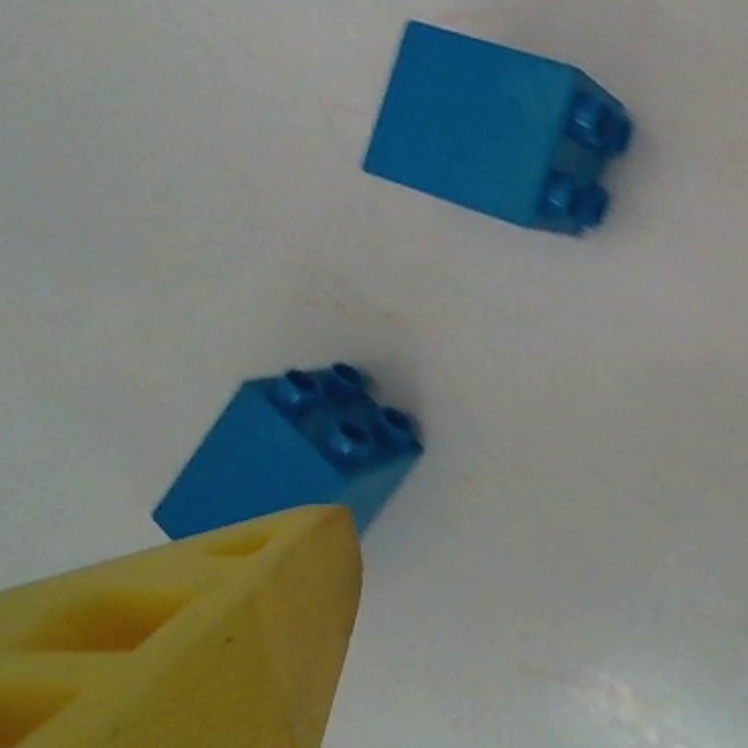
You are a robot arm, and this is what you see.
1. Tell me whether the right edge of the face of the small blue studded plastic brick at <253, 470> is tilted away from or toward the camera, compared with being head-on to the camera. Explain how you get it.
Normal (right, down, forward): x=-0.53, y=0.10, z=-0.84
Result: toward the camera
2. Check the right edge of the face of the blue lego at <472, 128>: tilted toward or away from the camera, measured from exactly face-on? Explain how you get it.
Normal (right, down, forward): x=-0.54, y=0.10, z=-0.84
Result: toward the camera
